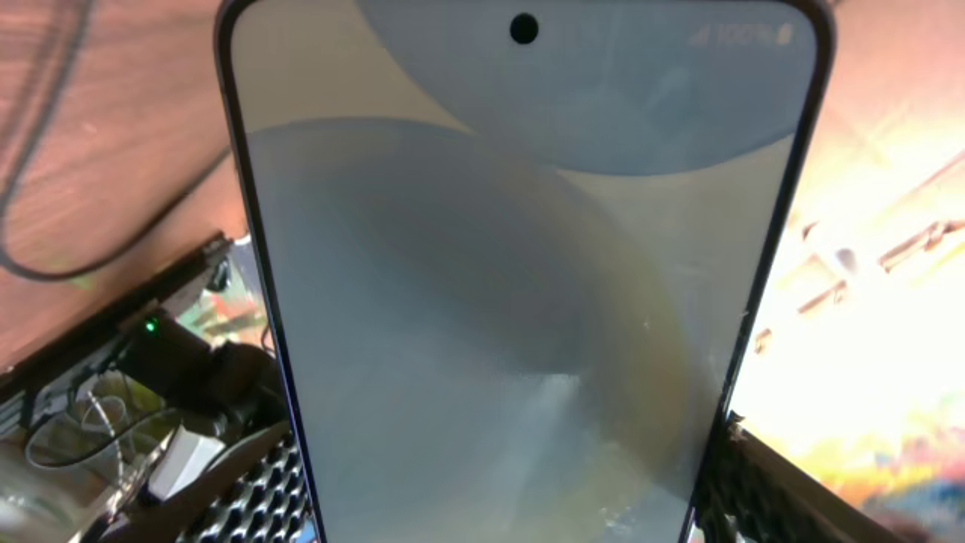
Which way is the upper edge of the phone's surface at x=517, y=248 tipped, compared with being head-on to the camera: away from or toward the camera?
toward the camera
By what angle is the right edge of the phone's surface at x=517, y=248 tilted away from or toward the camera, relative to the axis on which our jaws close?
toward the camera by 2°
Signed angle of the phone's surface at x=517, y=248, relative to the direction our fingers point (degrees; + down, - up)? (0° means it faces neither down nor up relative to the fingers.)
-1
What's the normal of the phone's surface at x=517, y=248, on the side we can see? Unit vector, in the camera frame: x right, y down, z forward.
[-0.05, 0.41, -0.91]
